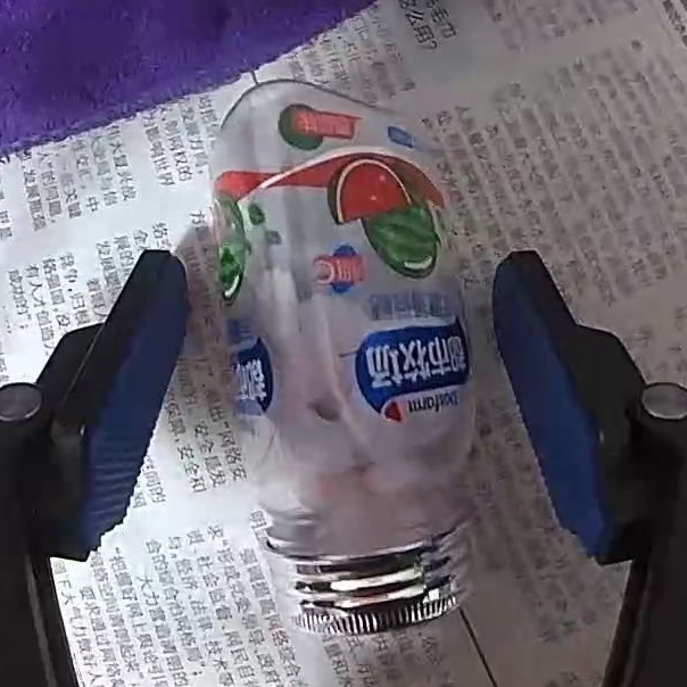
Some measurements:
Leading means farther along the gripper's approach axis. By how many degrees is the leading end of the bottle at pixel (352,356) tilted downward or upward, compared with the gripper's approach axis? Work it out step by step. Ends: upper (319,76); lower (386,630)
Axis, lower to upper (right, down, forward): [-0.12, -0.99, -0.08]
Fingers: [-0.01, -0.59, 0.81]
Result: upward by 58 degrees
